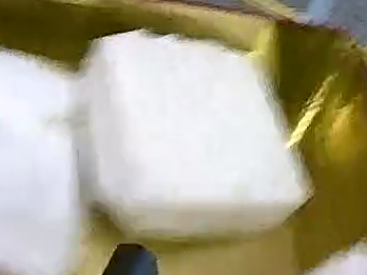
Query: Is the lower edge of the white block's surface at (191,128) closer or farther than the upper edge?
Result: closer
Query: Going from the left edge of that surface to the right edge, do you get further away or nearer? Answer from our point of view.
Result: further away
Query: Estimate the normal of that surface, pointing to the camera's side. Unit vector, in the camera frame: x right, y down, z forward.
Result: (0.47, -0.49, -0.73)
